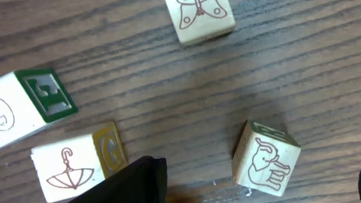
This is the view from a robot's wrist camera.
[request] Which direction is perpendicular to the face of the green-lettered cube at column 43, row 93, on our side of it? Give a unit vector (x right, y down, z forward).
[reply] (0.87, -0.44, -0.22)
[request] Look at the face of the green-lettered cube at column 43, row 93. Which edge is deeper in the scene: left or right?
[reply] Right.
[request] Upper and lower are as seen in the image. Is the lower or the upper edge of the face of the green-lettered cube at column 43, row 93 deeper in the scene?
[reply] Upper.
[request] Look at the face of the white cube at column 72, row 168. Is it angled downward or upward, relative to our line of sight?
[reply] Down.
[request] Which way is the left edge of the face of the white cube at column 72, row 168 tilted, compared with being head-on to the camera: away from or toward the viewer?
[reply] Away.
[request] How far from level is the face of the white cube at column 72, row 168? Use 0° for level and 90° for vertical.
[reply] 4°.
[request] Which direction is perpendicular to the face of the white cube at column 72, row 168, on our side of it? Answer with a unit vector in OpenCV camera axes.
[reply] (-0.12, 0.22, -0.97)
